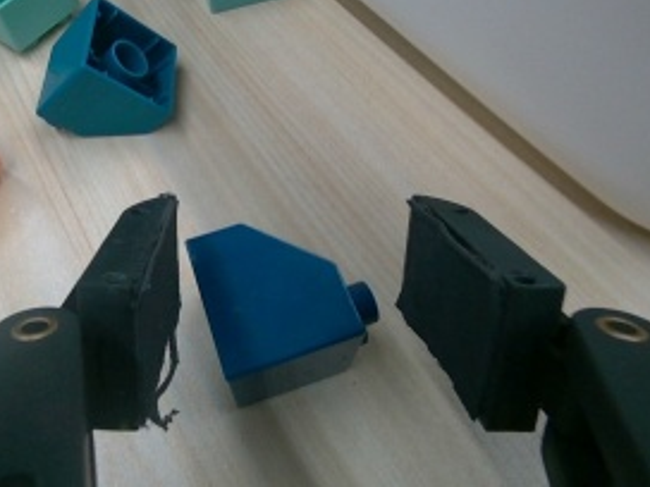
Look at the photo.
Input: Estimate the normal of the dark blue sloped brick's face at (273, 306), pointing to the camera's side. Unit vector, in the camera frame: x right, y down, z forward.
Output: (0.06, -0.43, -0.90)
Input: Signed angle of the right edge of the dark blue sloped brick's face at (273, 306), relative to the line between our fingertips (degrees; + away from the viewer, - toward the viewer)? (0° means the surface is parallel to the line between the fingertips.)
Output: -4
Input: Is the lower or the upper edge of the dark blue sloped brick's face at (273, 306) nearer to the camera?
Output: The lower edge
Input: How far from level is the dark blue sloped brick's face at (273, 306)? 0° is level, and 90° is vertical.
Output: 1 degree
